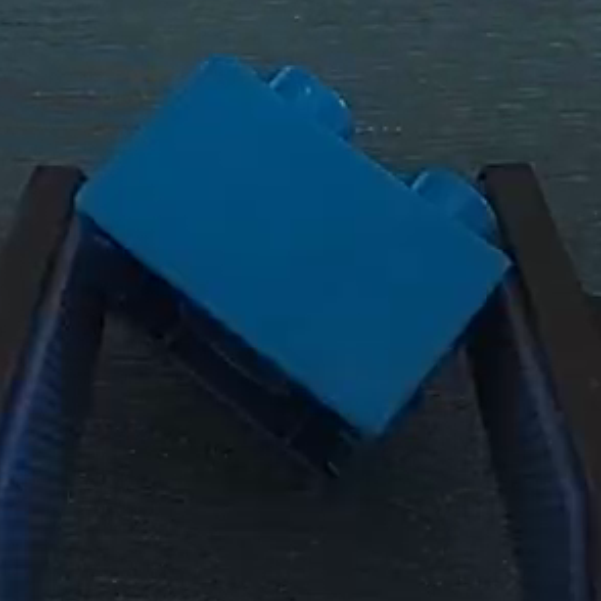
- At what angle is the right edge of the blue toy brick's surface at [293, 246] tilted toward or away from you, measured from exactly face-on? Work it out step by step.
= Normal (right, down, forward): [0.02, -0.23, -0.97]
Result: Away by 1°
